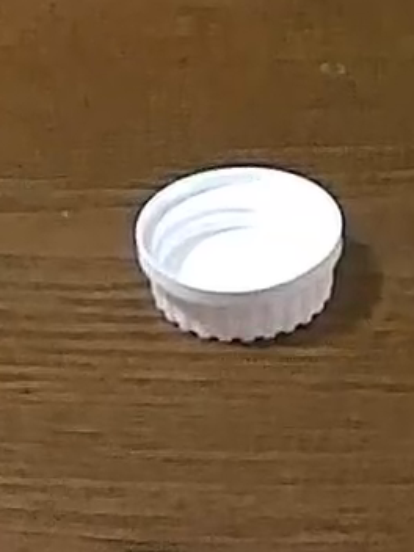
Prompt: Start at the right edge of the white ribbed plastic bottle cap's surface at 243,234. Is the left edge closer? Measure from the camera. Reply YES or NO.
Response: NO

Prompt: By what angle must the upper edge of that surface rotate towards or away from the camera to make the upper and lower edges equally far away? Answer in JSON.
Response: {"turn": "towards", "degrees": 49}

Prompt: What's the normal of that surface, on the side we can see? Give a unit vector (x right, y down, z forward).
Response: [-0.17, -0.72, -0.67]

